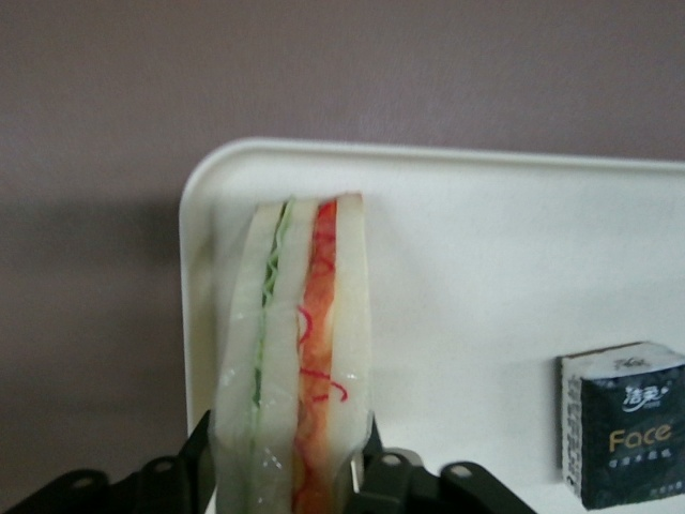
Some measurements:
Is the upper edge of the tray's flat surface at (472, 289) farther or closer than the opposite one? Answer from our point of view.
closer
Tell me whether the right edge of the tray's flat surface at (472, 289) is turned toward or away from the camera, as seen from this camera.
away from the camera
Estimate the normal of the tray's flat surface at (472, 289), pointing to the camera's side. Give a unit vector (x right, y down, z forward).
[0.07, 0.17, -0.98]
